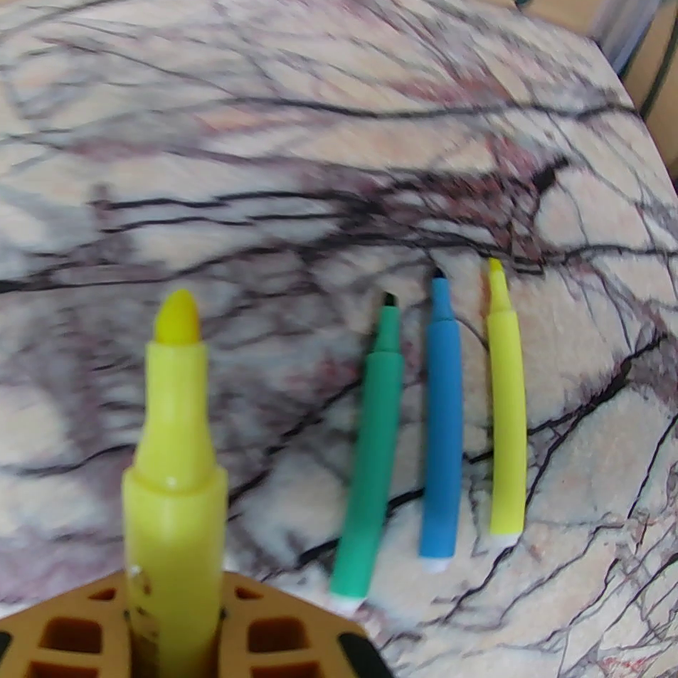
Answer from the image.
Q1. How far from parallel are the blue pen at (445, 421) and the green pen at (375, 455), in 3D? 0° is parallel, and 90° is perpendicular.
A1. 6°.

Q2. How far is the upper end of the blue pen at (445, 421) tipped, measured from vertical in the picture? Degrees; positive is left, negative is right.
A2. 0

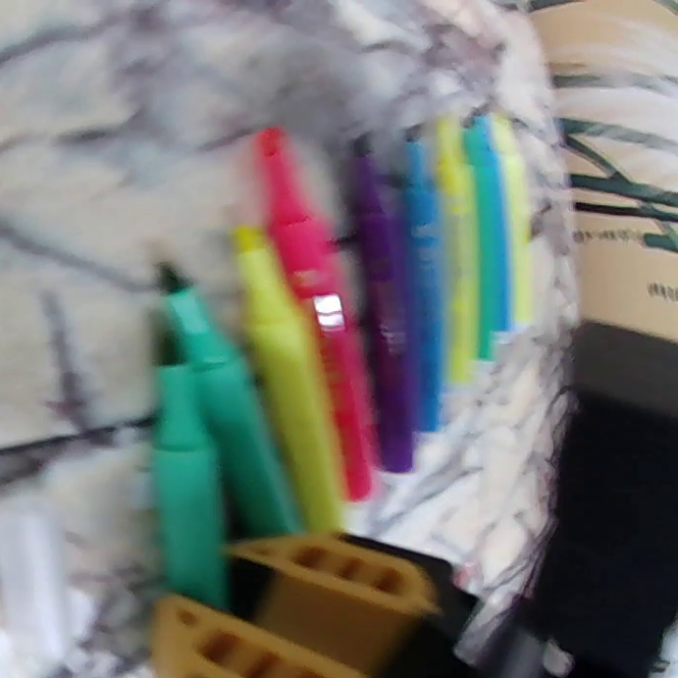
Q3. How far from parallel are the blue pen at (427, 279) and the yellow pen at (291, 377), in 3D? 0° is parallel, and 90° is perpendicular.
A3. 24°.

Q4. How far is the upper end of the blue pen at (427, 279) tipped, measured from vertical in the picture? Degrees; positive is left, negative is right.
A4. 3

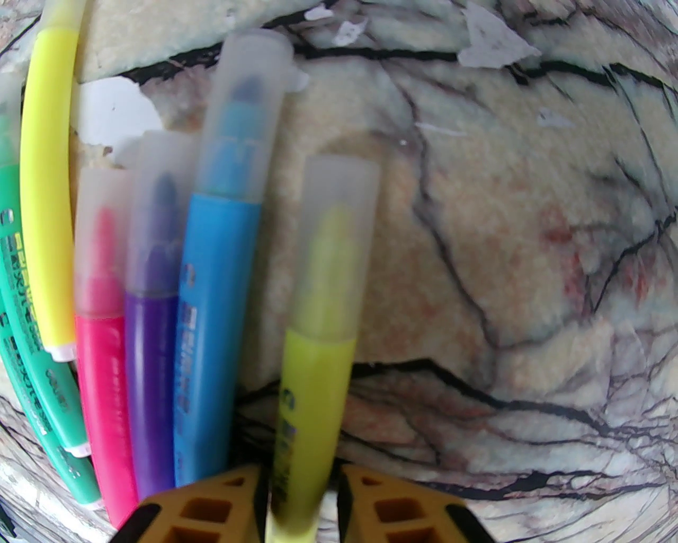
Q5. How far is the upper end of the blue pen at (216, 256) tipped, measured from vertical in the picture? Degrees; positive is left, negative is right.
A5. -8

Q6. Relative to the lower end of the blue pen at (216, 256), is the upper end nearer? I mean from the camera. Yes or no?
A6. Yes.

